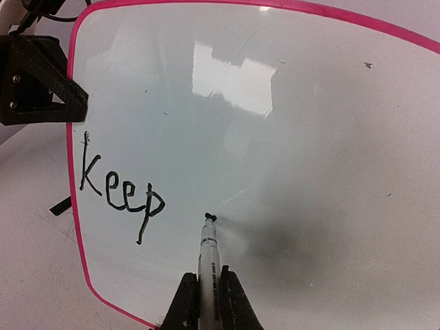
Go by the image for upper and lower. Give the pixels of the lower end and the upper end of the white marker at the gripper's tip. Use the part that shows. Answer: <209, 329> and <208, 213>
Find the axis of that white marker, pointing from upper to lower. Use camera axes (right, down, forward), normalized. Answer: x=0.05, y=0.28, z=-0.96
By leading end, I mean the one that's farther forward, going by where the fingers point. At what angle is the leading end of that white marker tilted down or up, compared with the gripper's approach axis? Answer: 11° down
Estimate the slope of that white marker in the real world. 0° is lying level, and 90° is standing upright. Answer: 31°
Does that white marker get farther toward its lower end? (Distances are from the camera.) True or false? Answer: False
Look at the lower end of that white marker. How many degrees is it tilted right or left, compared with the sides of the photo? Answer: 0°
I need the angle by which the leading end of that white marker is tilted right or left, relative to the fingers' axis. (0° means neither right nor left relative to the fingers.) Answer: 0°
